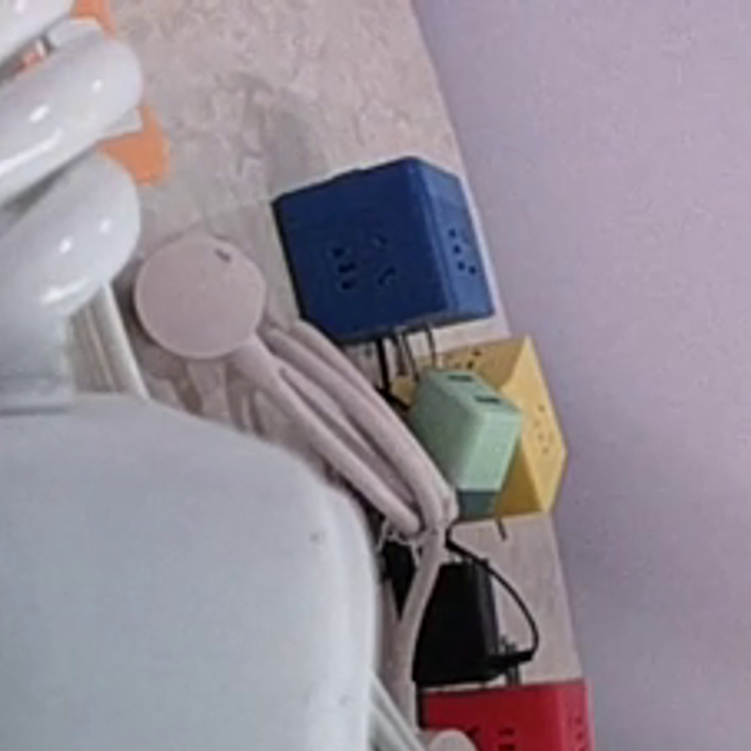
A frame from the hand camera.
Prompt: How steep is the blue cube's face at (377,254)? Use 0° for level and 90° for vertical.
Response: 89°

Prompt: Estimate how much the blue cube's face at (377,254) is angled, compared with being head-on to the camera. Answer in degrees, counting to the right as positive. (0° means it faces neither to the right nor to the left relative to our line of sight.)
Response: -20

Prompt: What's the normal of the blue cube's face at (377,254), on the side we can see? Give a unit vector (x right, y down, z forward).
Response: x=-0.34, y=0.05, z=-0.94

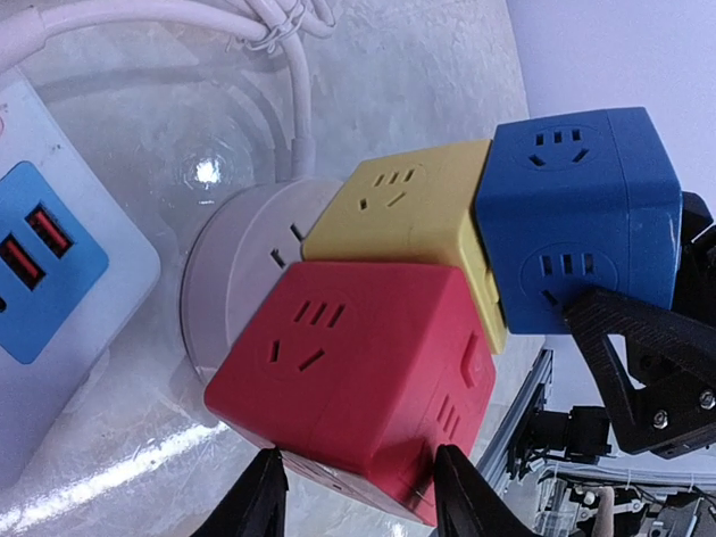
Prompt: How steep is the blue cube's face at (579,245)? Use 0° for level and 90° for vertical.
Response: 85°

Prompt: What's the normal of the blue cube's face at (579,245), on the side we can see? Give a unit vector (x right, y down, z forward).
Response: x=-0.39, y=0.62, z=-0.68

